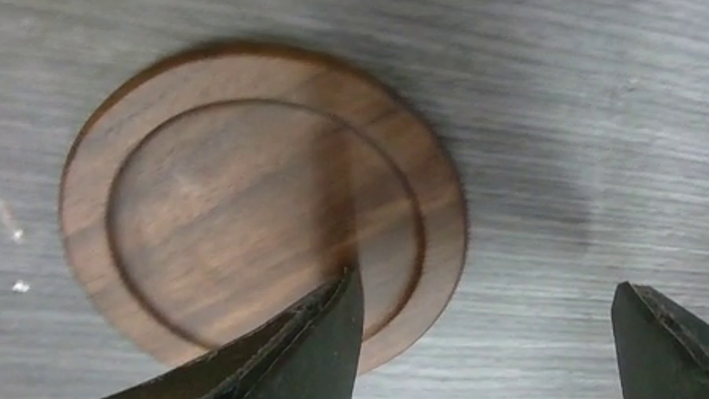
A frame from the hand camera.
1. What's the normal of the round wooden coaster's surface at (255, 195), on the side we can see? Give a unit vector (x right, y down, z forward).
[-0.07, 0.38, -0.92]
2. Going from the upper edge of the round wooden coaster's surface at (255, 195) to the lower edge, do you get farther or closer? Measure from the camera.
Farther
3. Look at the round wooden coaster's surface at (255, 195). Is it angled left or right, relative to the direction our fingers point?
Right
